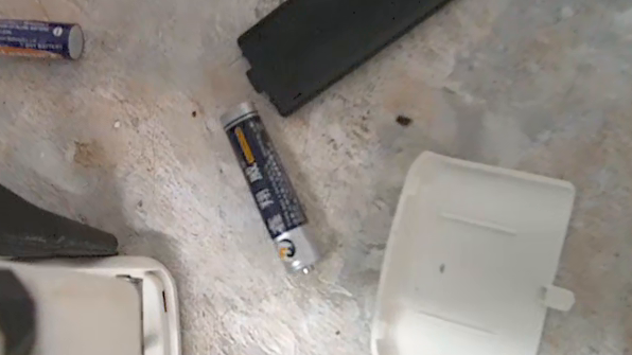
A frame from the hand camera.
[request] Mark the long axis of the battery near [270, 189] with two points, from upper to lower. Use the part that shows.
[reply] [236, 107] and [305, 272]
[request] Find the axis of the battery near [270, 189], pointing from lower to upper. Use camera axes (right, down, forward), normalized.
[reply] [-0.41, -0.91, 0.11]
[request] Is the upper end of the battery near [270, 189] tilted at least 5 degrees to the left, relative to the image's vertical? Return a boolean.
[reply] True
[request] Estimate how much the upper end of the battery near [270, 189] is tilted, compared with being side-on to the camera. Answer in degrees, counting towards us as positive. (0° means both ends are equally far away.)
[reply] -7
